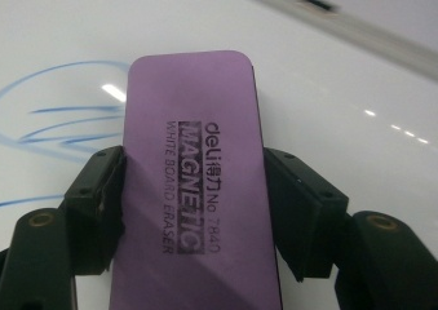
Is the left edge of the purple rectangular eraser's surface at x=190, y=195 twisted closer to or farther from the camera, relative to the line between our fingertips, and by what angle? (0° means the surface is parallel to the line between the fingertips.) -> 7 degrees farther from the camera
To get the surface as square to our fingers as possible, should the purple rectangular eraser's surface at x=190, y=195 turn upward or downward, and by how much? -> turn it 37 degrees downward
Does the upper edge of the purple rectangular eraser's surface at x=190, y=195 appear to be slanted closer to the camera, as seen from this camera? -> no
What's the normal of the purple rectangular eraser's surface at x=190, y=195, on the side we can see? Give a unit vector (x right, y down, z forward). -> (0.08, -0.32, -0.94)
